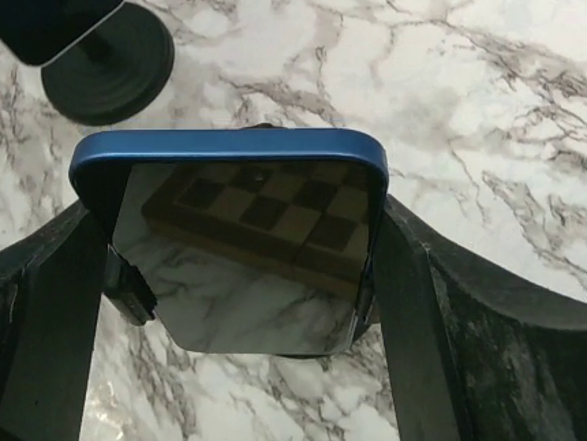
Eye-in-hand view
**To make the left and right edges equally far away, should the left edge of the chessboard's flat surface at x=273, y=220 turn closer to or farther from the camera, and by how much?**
Turn it closer to the camera by 3°.

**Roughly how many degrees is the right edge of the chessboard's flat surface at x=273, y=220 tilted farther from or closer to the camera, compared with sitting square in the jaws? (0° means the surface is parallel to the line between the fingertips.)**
Closer by 3°.

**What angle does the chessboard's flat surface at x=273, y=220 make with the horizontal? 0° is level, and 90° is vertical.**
77°.

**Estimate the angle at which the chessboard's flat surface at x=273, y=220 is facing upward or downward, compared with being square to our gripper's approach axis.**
Down by 3°.

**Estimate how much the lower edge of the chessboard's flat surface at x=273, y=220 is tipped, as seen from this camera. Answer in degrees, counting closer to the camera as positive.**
-62

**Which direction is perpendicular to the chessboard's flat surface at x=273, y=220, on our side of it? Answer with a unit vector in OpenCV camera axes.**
(-0.01, 0.88, -0.47)

